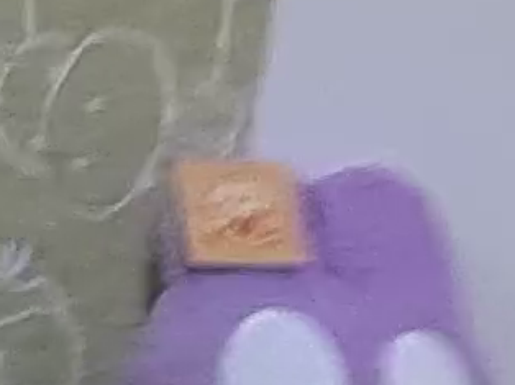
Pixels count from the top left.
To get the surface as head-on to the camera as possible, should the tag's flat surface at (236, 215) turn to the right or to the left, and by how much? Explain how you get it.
Normal (right, down, forward): [0.17, -0.68, -0.71]
Result: turn it left by 12°
